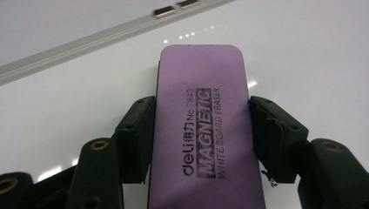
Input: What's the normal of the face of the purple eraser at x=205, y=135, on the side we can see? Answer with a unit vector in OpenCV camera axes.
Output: x=0.02, y=-0.44, z=-0.90
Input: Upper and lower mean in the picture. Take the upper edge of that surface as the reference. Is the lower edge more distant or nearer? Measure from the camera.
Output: nearer
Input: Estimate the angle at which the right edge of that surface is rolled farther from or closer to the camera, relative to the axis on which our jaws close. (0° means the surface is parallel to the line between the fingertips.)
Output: farther from the camera by 1°
